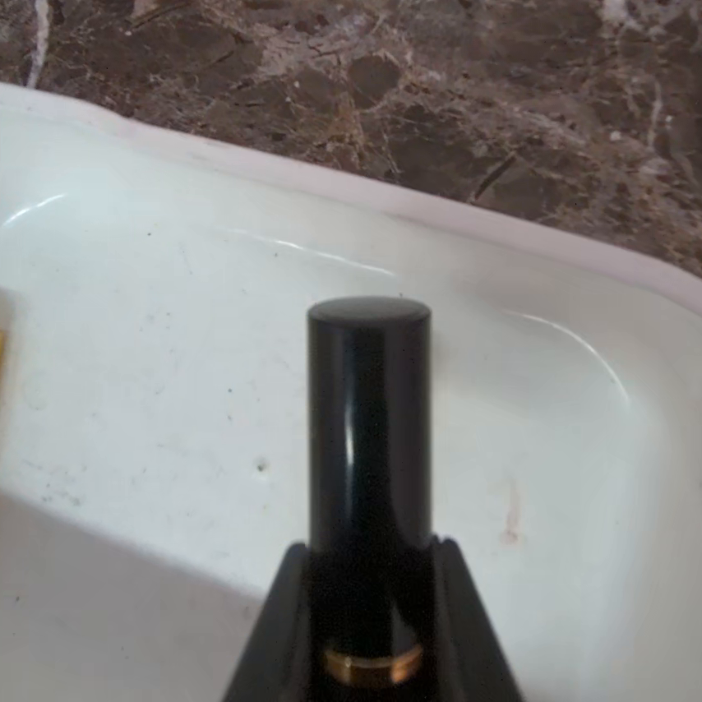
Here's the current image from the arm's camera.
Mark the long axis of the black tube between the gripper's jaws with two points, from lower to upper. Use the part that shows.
<370, 665> and <377, 297>
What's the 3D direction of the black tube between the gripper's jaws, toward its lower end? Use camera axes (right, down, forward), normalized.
(-0.02, 0.99, 0.14)
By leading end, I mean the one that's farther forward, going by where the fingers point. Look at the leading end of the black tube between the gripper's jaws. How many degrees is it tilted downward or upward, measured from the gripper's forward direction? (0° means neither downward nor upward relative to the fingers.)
Up by 58°
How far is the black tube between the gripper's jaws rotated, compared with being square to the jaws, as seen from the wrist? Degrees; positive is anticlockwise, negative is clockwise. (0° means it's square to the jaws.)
-1
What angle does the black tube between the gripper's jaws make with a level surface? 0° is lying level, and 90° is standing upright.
0°
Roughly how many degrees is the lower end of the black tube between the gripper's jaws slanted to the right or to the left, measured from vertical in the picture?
Left by 1°
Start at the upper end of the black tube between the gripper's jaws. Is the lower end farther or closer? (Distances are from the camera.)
Farther
